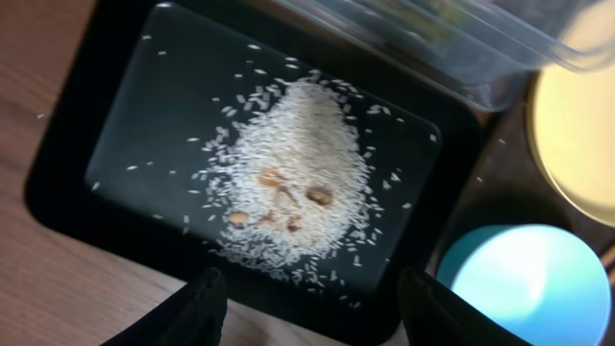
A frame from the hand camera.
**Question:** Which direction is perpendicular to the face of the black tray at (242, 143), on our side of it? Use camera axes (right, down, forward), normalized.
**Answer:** (0.05, 0.07, -1.00)

